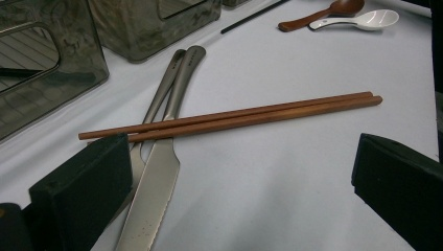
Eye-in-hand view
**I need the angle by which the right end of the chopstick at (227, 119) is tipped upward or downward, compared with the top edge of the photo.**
8 degrees up

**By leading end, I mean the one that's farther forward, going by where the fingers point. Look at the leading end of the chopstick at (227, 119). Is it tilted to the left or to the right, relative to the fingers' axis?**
right

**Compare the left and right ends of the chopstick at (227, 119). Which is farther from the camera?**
right

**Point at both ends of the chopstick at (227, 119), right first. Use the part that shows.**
(381, 97) and (79, 140)

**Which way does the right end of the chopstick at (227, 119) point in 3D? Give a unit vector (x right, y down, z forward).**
[0.95, -0.14, 0.28]

